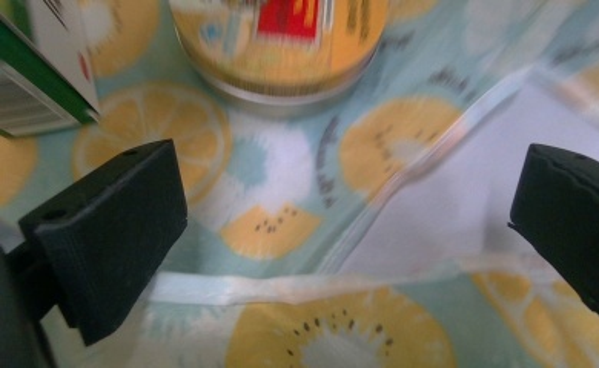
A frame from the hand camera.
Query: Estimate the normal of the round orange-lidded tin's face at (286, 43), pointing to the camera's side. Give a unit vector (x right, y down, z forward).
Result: (0.03, -0.18, -0.98)
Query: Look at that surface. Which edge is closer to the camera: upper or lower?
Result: lower
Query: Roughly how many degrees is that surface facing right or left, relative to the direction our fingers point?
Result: 7 deg right
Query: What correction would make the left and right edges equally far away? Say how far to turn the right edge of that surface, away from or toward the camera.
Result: 0 deg
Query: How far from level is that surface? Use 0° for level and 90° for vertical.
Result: 6 deg
